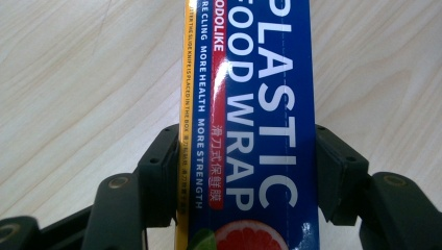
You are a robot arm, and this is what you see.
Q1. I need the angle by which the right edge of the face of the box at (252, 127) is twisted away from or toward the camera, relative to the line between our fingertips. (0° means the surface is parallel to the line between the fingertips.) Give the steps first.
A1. Normal (right, down, forward): [0.03, -0.20, -0.98]
Line between the fingertips: [1.00, 0.01, 0.00]
Result: away by 2 deg

